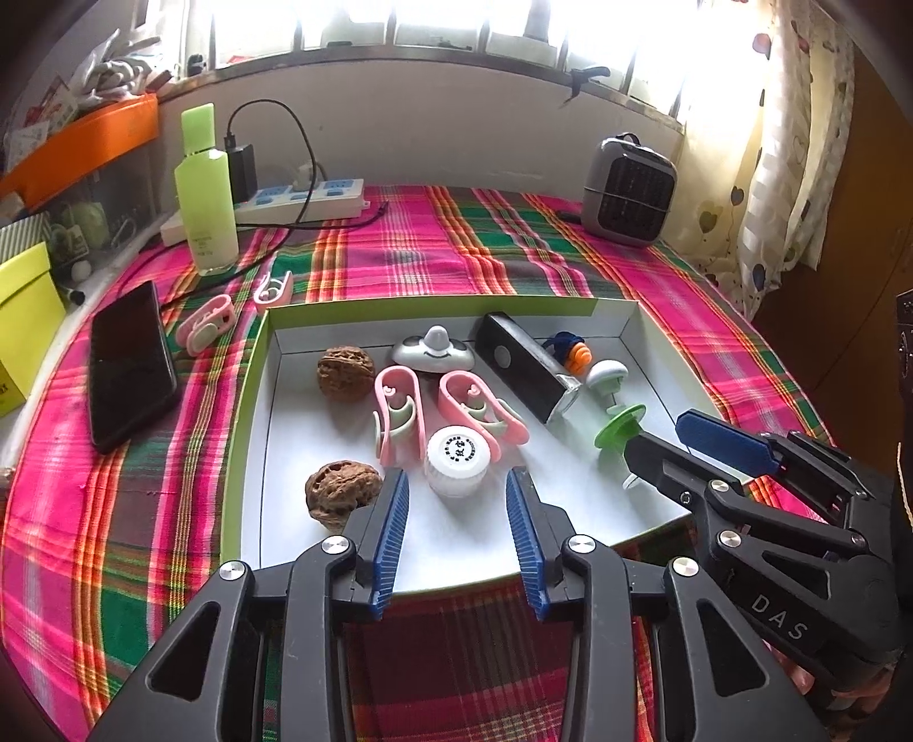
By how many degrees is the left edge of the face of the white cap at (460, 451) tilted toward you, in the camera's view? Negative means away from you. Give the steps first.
Normal (right, down, forward): [0.11, -0.67, -0.73]
Result: 8
